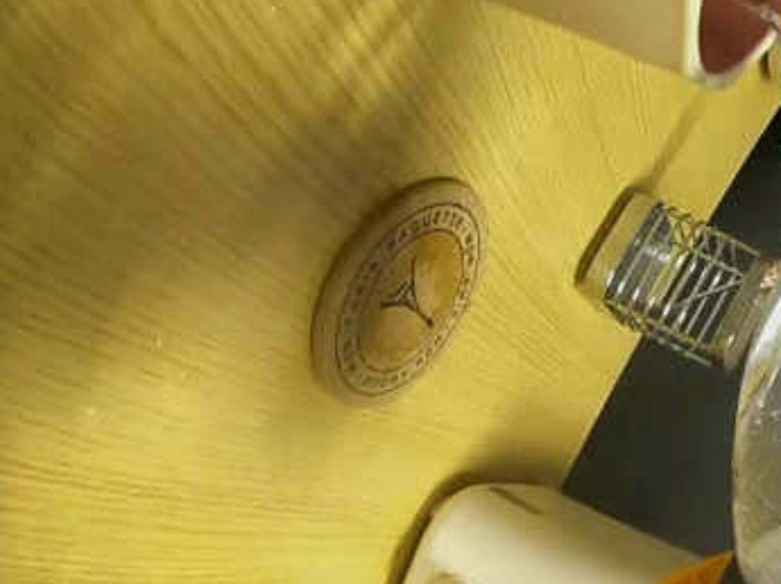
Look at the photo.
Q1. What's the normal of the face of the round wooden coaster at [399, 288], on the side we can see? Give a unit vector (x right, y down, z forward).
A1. [0.74, 0.33, -0.58]

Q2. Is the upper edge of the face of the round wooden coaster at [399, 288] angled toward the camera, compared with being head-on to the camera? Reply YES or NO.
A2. YES

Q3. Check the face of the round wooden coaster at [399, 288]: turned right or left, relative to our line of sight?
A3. right

